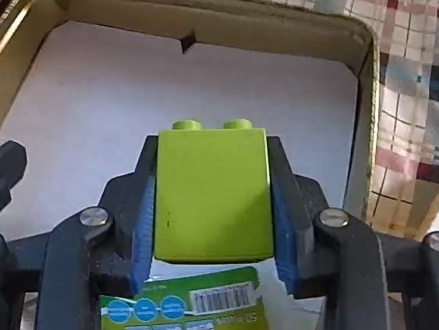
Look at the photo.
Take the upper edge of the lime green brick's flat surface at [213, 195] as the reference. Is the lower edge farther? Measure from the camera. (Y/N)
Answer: N
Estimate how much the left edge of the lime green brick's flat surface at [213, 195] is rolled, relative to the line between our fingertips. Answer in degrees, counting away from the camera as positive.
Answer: 5
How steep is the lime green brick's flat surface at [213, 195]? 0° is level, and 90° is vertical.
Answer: 5 degrees
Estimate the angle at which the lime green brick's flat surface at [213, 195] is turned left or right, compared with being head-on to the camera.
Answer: 4 degrees left
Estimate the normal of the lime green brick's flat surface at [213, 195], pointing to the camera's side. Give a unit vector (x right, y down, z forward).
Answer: [-0.06, -0.29, -0.96]
